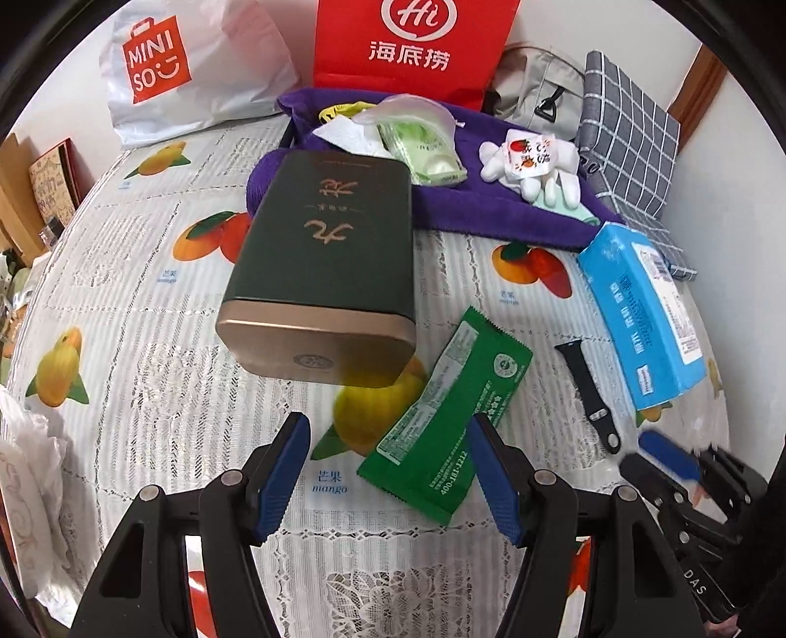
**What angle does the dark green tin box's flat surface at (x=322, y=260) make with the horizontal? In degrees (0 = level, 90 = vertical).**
1 degree

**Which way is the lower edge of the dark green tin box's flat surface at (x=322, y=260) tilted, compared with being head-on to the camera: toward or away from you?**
Toward

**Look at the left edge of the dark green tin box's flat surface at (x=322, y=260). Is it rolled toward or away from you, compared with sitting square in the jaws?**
Toward

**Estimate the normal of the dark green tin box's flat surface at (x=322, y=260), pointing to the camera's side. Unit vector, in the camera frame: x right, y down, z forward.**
(0.18, -0.47, -0.87)

